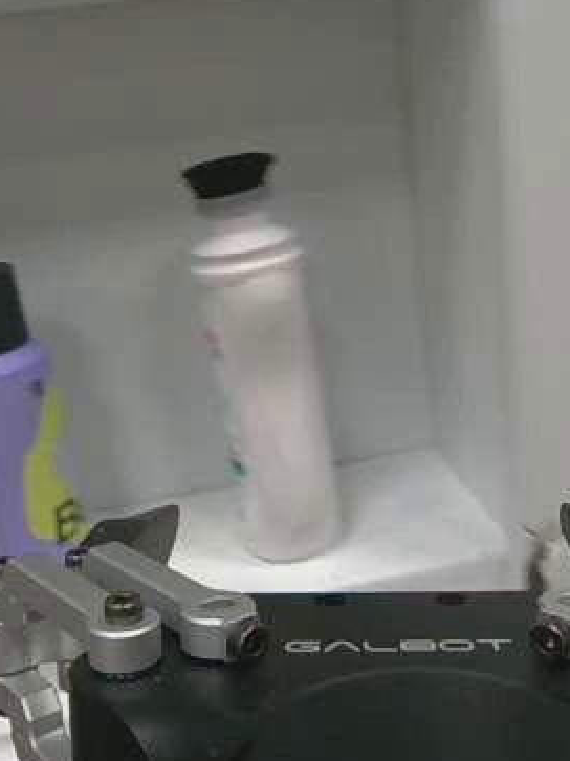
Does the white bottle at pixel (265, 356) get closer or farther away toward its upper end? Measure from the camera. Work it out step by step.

Ends: upper (227, 156); lower (304, 558)
Axis, lower to upper (right, down, forward): [-0.17, -0.93, -0.33]
Result: closer

